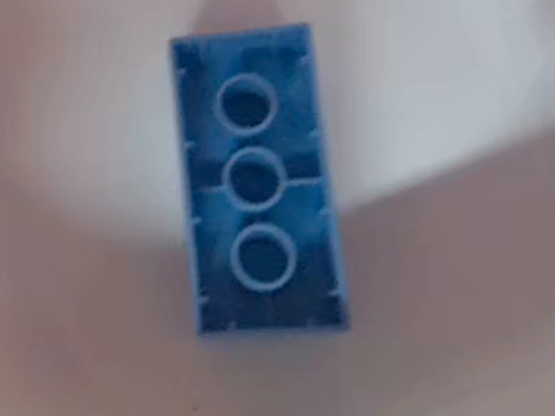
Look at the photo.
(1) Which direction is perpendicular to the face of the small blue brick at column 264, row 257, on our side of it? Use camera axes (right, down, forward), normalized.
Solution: [0.02, -0.20, -0.98]
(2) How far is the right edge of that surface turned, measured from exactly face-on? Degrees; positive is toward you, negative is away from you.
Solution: 0
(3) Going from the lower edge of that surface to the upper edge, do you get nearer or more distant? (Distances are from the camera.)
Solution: More distant
